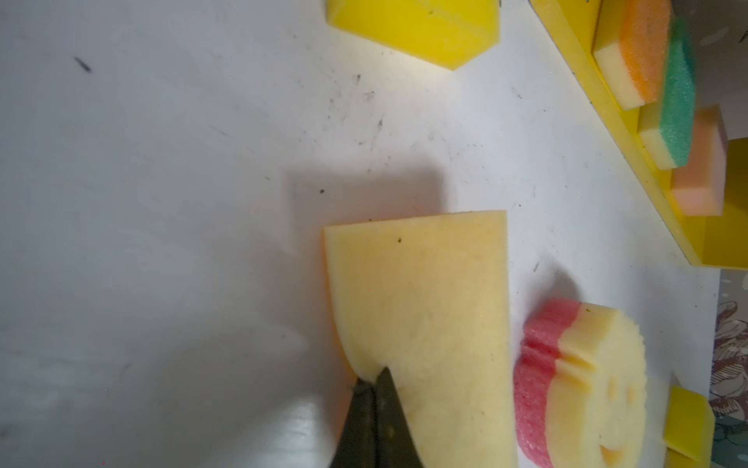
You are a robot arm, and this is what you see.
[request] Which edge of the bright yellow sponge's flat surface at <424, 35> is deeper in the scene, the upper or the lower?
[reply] Lower.
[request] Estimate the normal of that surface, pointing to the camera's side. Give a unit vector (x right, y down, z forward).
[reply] (0.05, 1.00, 0.01)
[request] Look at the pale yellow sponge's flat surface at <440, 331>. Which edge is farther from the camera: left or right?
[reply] Right.
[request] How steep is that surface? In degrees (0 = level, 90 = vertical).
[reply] 8°.
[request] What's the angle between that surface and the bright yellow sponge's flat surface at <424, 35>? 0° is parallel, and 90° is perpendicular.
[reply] 87°.
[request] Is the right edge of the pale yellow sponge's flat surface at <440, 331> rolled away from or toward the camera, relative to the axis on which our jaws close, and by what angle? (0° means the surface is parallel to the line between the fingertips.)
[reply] Away by 22°.
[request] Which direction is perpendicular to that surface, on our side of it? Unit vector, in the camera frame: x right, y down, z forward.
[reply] (0.39, 0.05, -0.92)
